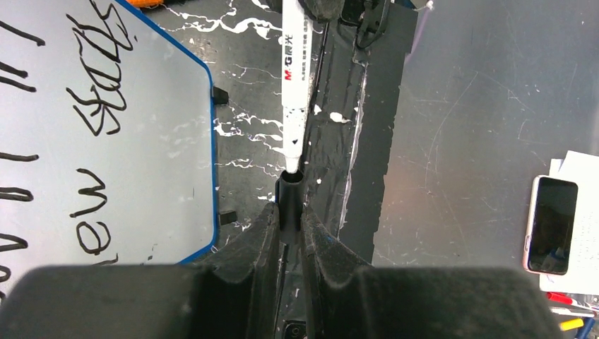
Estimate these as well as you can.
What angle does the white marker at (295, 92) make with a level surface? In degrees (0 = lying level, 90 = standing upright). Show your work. Ends: lower (292, 173); upper (298, 0)
Axis, upper to lower (right, down, forward): x=-0.04, y=0.86, z=0.51
Up: x=0.22, y=-0.02, z=-0.98
Result: 32 deg
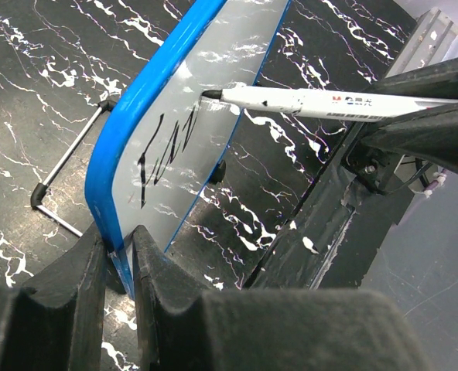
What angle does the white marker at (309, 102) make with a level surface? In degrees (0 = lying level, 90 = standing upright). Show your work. Ends: right (453, 113); left (202, 93)
Axis, left to right (right, down, forward): x=0.96, y=0.09, z=0.27
Up: x=0.49, y=-0.24, z=-0.84
Result: 13 deg
